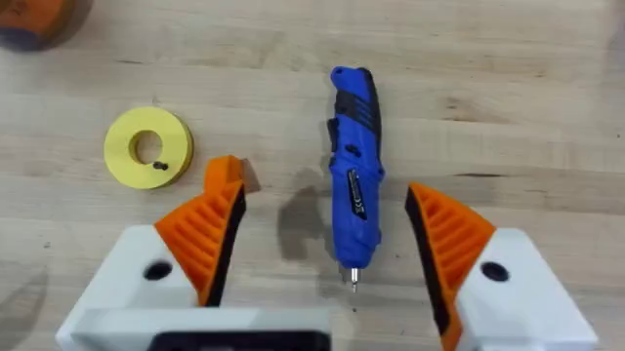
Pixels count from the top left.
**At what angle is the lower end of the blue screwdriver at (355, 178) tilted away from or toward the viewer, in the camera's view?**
toward by 7°

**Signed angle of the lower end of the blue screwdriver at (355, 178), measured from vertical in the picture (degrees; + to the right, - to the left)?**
0

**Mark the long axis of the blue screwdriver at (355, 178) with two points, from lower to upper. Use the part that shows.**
(355, 292) and (355, 66)

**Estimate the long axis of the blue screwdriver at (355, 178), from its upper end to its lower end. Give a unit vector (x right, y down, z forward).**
[-0.02, 0.99, -0.12]

